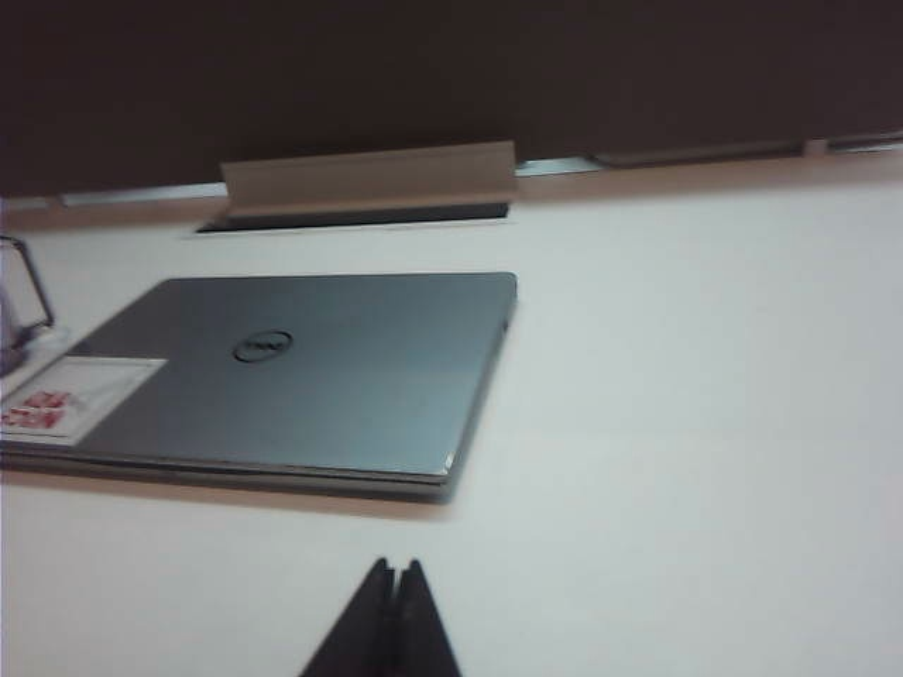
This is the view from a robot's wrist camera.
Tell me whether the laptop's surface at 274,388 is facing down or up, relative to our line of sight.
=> Up
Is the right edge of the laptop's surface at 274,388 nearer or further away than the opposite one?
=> Nearer
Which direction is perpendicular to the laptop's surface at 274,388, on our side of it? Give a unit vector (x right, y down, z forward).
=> x=-0.14, y=-0.85, z=-0.51
